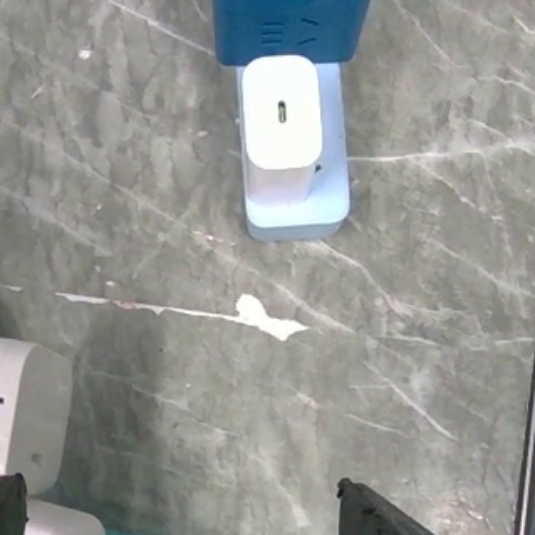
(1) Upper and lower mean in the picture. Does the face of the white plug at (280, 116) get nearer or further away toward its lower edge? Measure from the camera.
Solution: Nearer.
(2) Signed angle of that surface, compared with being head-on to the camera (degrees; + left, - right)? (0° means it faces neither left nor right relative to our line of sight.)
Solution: -4
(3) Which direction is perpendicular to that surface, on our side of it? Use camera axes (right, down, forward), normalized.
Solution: x=0.05, y=-0.23, z=-0.97
